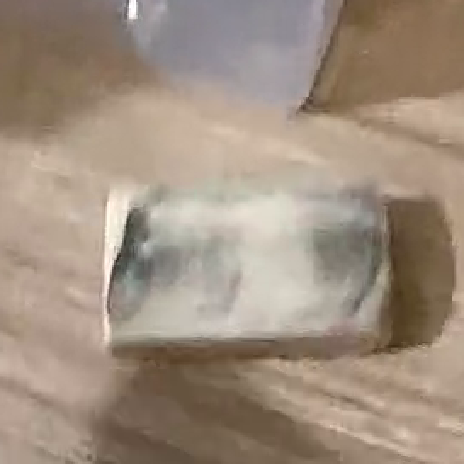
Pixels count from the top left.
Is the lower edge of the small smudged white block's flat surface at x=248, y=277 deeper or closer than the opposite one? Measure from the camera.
closer
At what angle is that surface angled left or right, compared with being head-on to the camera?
1 degree right
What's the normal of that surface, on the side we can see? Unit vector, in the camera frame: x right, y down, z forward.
(0.00, -0.38, -0.93)
